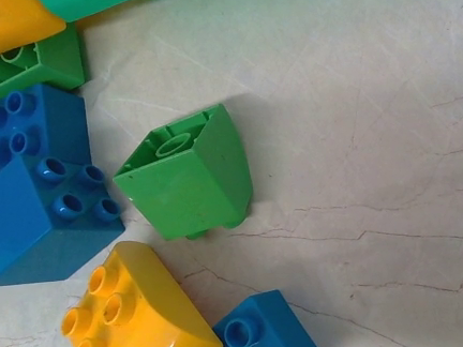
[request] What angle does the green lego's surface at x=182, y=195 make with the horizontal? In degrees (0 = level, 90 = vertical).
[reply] 45°.
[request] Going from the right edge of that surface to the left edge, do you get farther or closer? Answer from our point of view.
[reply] Farther.
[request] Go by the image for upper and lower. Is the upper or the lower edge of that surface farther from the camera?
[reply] Lower.
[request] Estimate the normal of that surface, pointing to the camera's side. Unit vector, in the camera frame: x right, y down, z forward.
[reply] [-0.25, 0.55, -0.80]
